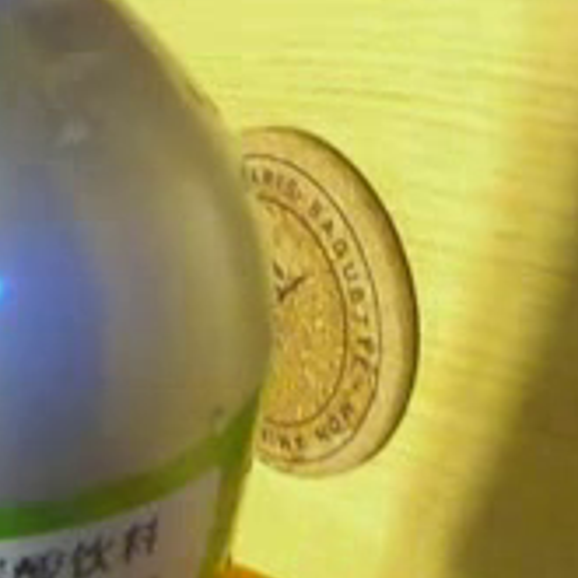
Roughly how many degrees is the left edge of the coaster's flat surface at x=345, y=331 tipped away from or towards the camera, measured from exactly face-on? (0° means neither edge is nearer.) 48 degrees away.
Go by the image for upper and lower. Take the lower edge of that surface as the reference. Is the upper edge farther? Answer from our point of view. No.
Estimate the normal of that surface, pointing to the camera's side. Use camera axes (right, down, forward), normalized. (-0.76, 0.15, -0.63)
